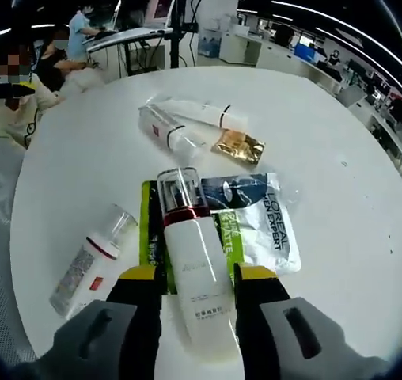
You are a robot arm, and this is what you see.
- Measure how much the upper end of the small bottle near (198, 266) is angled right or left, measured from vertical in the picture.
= Left by 12 degrees.
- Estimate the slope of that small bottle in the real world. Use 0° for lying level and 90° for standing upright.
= 1 degree.
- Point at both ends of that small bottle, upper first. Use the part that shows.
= (178, 168) and (220, 360)
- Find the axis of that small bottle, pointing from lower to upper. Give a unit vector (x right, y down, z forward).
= (-0.21, -0.84, 0.50)
